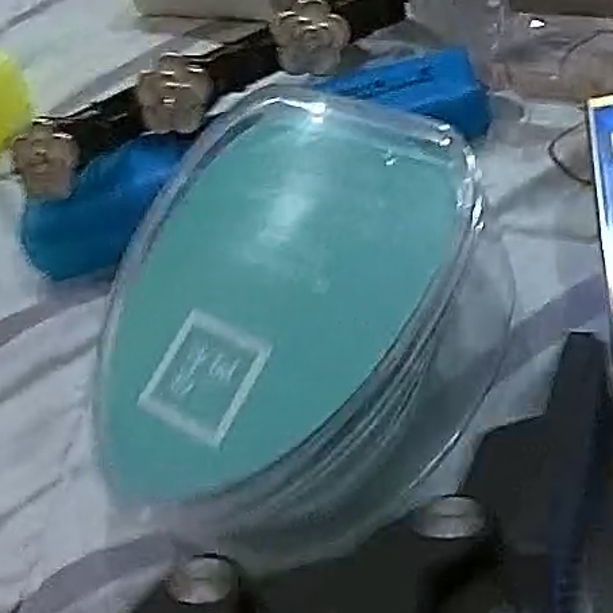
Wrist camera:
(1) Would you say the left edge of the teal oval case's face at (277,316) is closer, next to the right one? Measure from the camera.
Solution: nope
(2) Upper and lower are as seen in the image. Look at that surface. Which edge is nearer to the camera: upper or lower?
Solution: the lower edge
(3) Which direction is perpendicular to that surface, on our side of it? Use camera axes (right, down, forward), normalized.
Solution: x=-0.39, y=-0.44, z=-0.81
